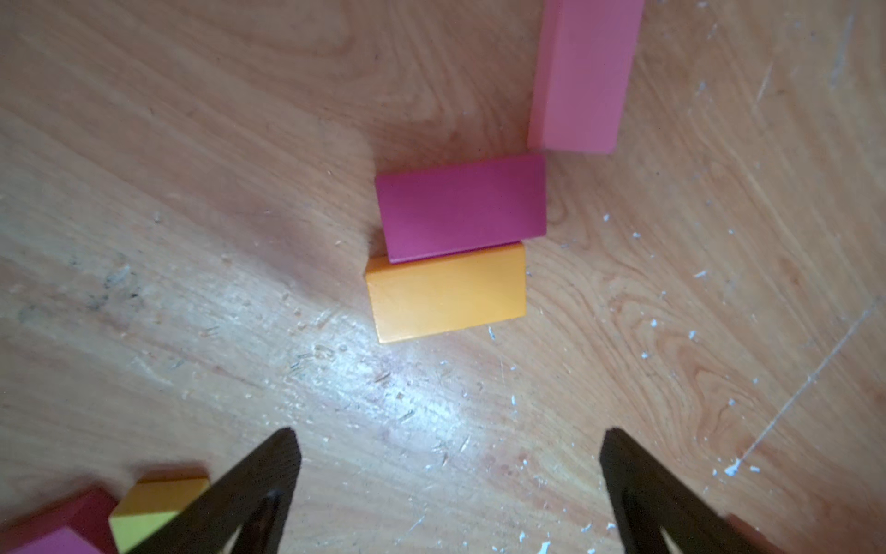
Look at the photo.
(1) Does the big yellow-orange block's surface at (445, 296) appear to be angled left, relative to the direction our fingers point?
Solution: nope
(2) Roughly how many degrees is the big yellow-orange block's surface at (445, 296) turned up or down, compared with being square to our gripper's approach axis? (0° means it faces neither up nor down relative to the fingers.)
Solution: 8° up
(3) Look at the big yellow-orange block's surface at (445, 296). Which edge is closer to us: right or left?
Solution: the left edge
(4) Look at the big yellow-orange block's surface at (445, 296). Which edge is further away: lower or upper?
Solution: the lower edge
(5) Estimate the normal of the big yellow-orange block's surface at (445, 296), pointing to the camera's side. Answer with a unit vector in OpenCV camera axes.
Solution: [0.18, 0.33, -0.93]
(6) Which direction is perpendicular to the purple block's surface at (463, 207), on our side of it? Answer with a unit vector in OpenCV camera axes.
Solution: [0.17, 0.35, -0.92]
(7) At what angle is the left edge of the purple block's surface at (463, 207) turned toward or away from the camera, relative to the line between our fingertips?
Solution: 10° toward the camera
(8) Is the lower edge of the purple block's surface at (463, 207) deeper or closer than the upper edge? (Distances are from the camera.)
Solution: deeper
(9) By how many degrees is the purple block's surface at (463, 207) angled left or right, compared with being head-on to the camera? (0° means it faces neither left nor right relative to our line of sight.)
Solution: 13° right
